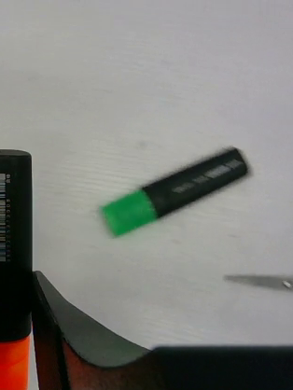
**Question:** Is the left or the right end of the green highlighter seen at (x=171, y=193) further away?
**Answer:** right

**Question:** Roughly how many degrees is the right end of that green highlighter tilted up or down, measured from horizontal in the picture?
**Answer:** up by 25 deg

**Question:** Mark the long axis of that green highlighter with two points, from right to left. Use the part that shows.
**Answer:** (x=245, y=159) and (x=107, y=223)

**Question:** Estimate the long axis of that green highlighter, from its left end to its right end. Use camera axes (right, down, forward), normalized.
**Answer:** [0.87, -0.42, 0.25]

